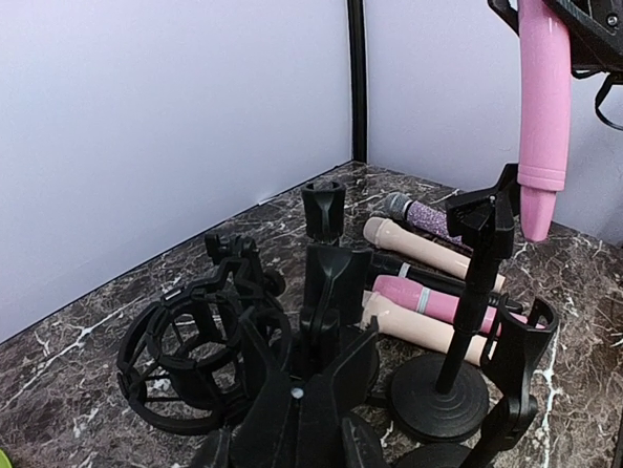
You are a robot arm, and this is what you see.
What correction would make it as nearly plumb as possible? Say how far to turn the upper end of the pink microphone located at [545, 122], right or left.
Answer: turn it right by 7 degrees
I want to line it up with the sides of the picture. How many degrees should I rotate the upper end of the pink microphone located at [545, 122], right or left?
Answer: turn it left by 2 degrees
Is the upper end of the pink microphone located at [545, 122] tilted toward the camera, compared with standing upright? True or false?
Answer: false
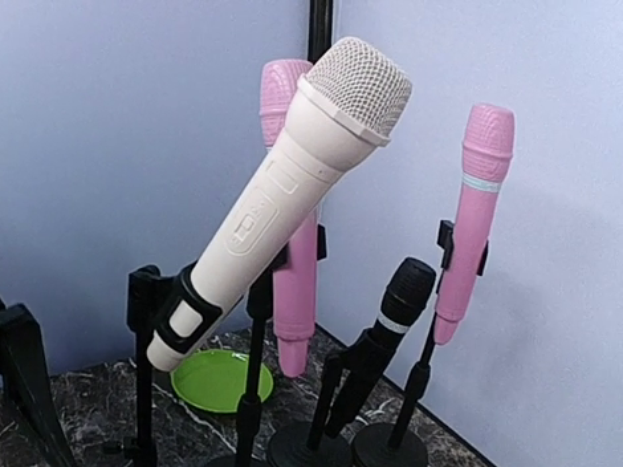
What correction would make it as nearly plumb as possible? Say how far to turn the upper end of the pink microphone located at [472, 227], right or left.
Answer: 0 degrees
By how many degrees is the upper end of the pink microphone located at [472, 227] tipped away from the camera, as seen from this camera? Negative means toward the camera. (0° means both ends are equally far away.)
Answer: -23
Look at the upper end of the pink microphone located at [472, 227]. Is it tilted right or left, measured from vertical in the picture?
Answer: right
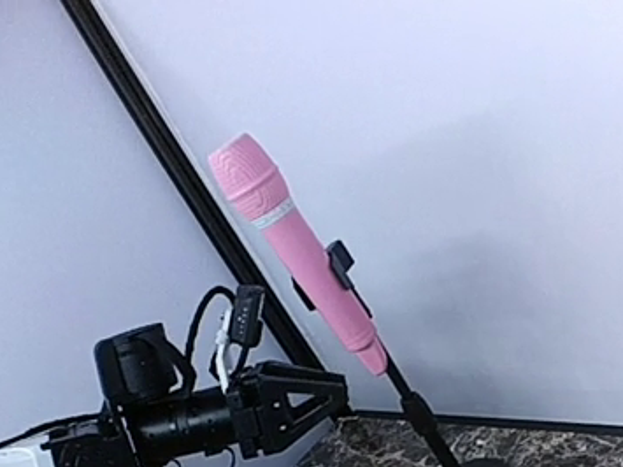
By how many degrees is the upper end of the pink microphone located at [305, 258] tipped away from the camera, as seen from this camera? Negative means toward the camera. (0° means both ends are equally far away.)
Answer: -18
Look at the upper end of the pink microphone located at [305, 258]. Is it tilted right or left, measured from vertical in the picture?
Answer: left
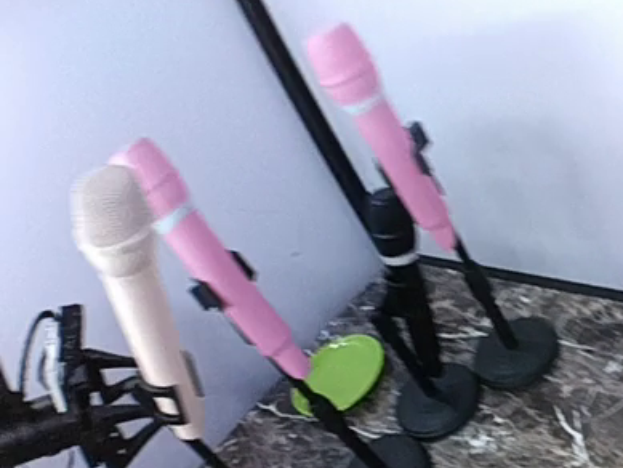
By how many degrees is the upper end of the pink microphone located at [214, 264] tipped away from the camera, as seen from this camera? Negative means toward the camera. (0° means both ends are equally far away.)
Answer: -10
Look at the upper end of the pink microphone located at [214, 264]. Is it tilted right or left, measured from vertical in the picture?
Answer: left
